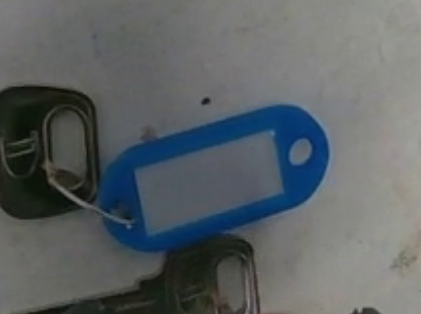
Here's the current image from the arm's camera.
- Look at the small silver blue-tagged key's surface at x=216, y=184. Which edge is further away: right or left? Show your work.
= Normal (right, down, forward): x=0.32, y=0.21, z=-0.92
Result: right
